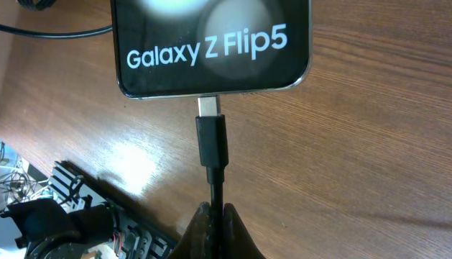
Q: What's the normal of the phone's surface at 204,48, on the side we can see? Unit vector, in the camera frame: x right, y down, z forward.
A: x=-0.27, y=0.16, z=-0.95
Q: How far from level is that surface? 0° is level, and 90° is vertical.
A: 15 degrees
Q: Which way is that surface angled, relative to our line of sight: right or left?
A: left
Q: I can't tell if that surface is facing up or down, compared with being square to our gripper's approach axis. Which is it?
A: up
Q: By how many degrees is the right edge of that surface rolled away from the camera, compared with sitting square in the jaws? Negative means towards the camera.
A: -17
